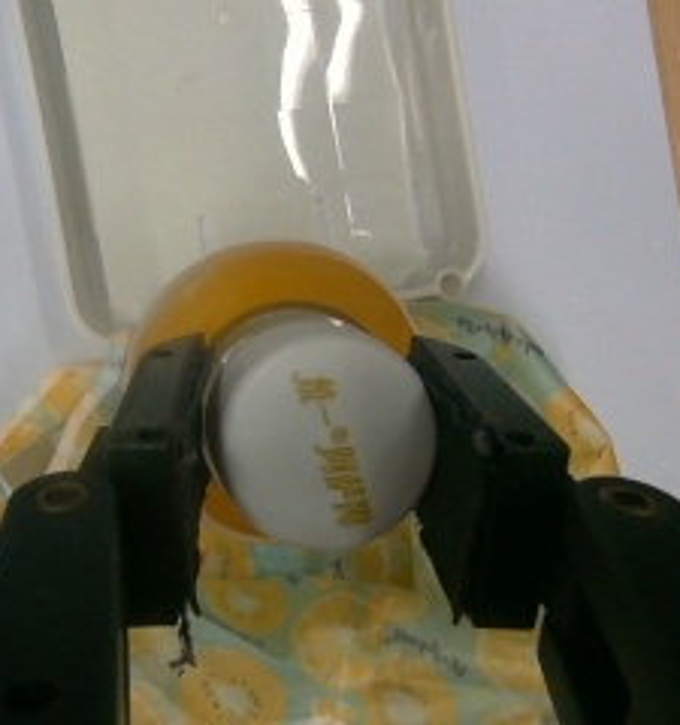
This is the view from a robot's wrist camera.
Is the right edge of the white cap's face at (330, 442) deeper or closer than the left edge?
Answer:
Deeper
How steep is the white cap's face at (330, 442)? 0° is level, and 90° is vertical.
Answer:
5°
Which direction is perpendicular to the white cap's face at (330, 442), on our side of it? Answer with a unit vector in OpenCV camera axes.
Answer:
(0.22, 0.06, -0.97)
